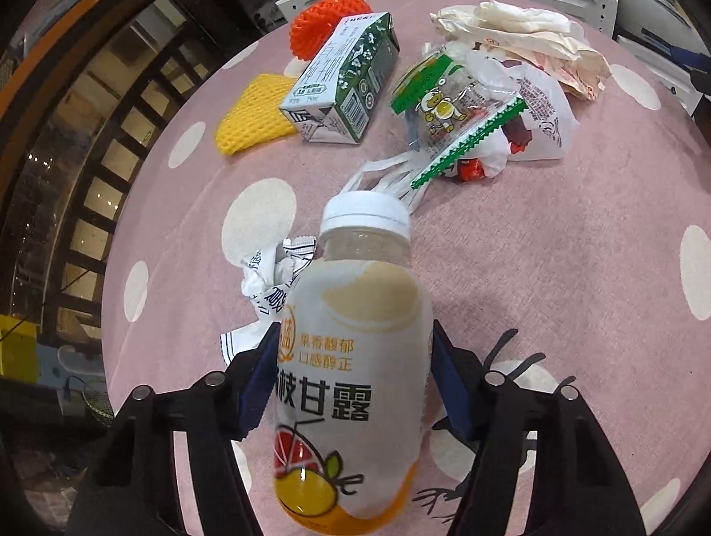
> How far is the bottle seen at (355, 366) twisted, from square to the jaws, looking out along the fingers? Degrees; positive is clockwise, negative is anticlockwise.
4
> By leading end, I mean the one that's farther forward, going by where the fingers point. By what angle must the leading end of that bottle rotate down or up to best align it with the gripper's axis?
turn it 52° down
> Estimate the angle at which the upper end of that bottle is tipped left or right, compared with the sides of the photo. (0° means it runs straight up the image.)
4° right
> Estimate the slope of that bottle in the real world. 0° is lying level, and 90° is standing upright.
6°
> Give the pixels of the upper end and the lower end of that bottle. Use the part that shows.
(365, 191) and (344, 535)
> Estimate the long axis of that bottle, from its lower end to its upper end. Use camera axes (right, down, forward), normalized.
x=0.06, y=-0.93, z=0.35
